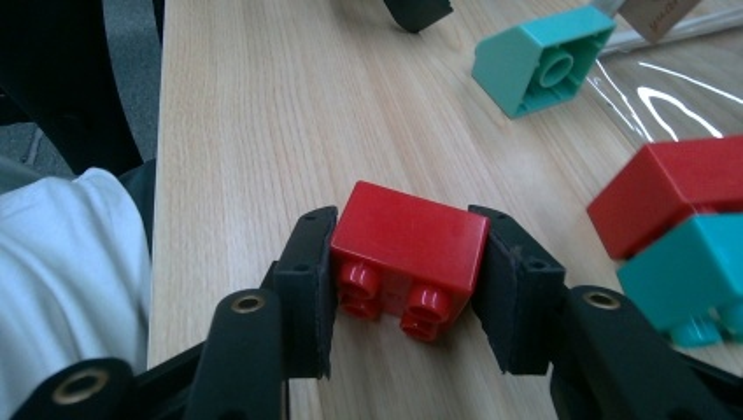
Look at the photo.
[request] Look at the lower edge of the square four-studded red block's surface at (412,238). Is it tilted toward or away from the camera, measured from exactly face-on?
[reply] toward the camera
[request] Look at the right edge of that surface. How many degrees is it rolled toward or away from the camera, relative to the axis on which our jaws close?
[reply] 0°
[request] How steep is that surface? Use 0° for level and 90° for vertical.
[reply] 3°
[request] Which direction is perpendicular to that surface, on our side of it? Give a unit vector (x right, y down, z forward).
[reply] x=0.01, y=-0.48, z=-0.87
